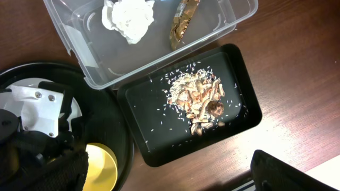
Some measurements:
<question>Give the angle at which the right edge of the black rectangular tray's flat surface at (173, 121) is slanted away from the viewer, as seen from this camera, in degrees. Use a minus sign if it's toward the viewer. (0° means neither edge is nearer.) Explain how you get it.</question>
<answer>Normal (right, down, forward): [0.05, 0.06, -1.00]
Result: 4</answer>
